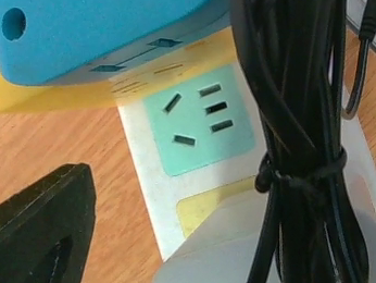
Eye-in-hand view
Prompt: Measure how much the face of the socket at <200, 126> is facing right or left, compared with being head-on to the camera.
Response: 17° left.

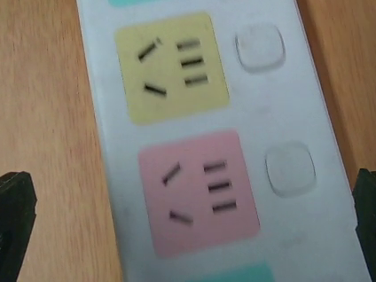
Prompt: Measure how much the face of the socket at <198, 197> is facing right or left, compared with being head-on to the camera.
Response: 3° right.

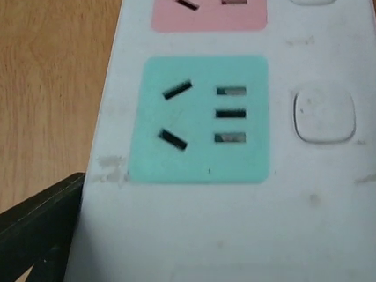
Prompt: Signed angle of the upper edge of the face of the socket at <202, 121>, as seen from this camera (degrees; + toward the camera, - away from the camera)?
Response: -18

